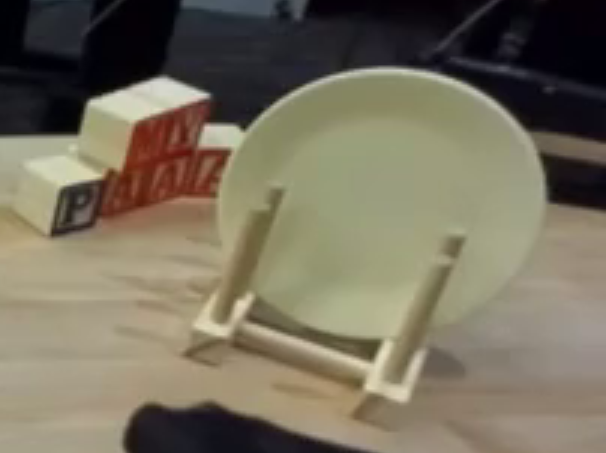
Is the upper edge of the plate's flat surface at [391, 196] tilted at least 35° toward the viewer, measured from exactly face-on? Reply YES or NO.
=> NO
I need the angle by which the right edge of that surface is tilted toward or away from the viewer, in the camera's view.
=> 7° toward the viewer
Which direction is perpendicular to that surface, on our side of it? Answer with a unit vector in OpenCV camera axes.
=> x=-0.16, y=0.31, z=-0.94
